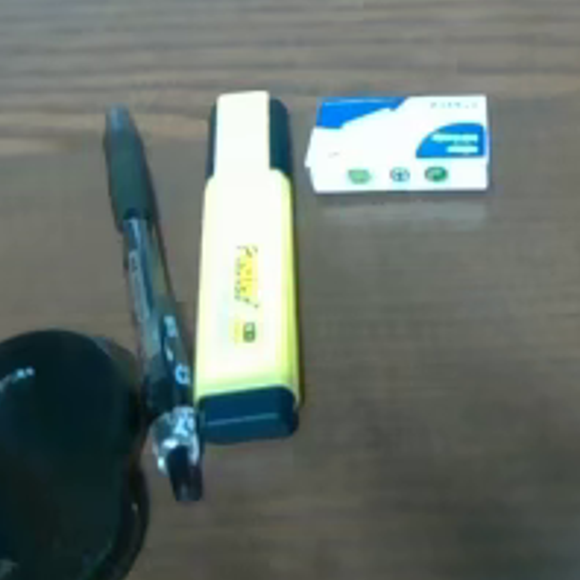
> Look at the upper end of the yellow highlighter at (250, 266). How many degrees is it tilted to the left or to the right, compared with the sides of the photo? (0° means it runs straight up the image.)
1° right
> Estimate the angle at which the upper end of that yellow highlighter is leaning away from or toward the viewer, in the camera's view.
40° away
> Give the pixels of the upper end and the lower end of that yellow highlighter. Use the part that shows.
(254, 91) and (246, 440)
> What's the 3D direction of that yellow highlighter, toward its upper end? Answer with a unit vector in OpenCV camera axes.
(-0.01, -0.80, 0.61)
